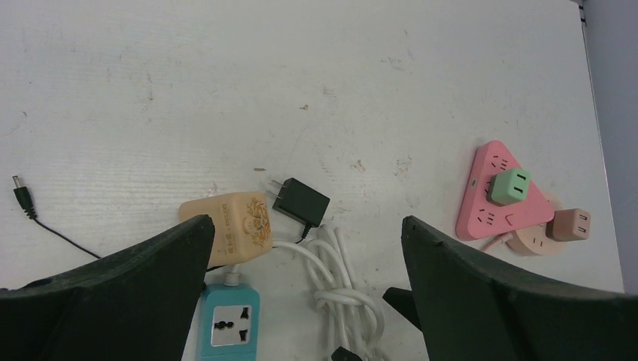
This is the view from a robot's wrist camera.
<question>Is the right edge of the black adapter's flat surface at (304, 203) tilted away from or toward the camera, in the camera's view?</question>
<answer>Away from the camera</answer>
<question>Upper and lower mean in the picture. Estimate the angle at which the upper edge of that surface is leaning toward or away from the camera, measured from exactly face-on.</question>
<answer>3° away from the camera</answer>
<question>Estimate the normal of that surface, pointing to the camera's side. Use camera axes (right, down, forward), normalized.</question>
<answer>x=0.42, y=-0.11, z=-0.90</answer>
